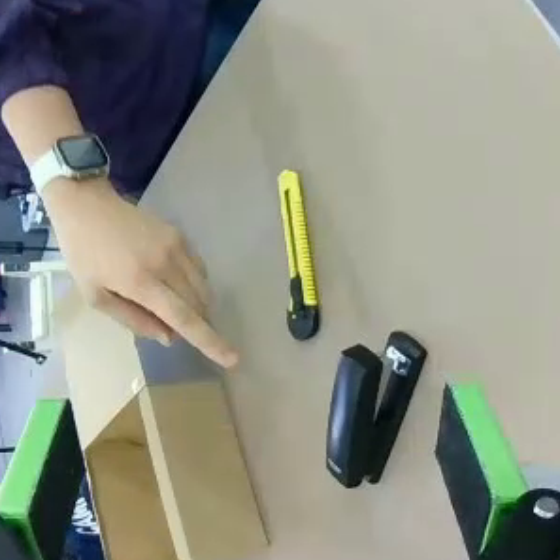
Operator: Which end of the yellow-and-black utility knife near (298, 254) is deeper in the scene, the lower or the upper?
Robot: upper
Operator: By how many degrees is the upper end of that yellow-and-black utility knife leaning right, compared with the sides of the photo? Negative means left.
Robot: -6
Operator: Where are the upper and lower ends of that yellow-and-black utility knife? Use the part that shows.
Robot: (289, 170) and (307, 339)
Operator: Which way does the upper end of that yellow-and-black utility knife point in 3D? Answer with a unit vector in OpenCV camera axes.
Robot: x=-0.09, y=-0.99, z=0.14
